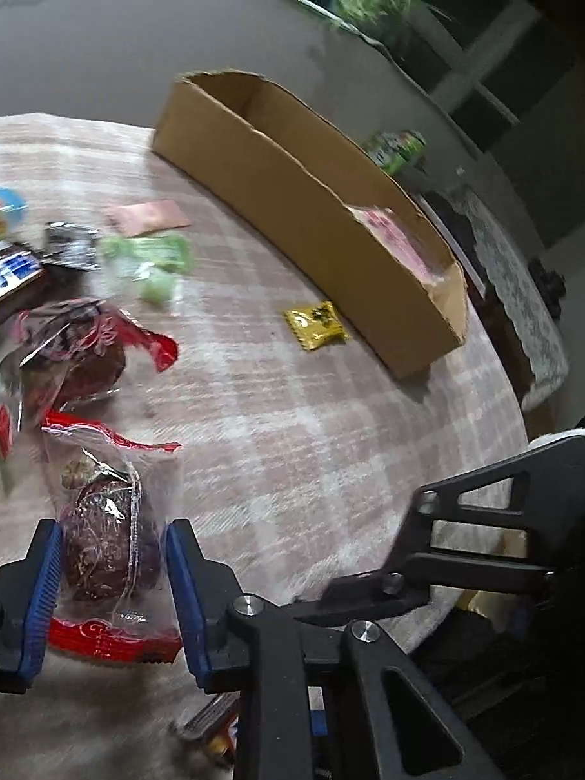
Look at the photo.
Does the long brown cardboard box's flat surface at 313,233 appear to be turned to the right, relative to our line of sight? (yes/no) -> no
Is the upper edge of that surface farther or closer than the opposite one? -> closer
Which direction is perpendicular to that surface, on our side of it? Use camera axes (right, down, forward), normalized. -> [-0.42, 0.65, -0.63]
